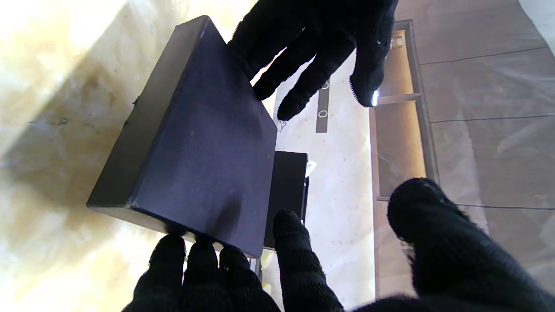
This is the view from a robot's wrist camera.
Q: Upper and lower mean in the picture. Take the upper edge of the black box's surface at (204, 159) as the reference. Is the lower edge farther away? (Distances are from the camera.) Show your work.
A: Normal (right, down, forward): (0.92, -0.13, -0.38)
Result: No.
